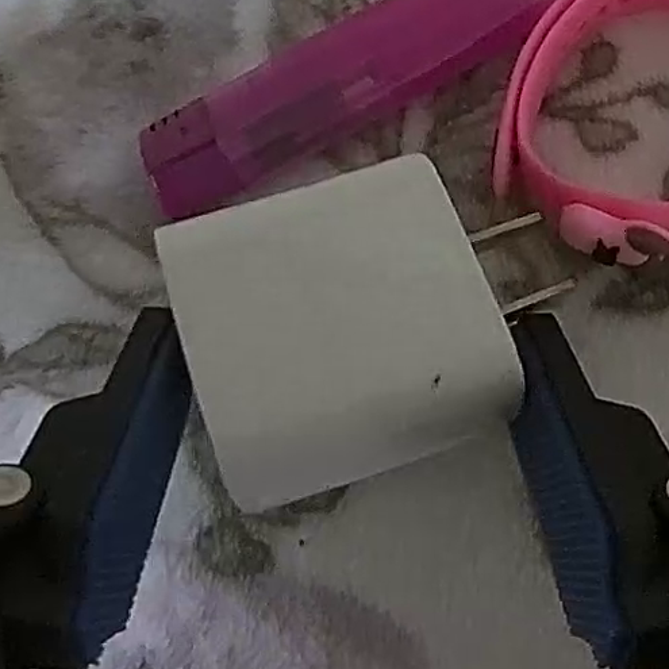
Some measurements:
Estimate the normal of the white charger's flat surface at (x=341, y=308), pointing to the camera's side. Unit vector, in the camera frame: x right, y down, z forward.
x=-0.11, y=-0.18, z=-0.98

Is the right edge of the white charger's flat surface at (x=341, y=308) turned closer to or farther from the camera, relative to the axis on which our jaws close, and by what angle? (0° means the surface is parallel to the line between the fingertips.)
closer by 6°

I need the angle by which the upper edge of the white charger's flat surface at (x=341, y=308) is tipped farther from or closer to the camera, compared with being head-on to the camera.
farther by 12°

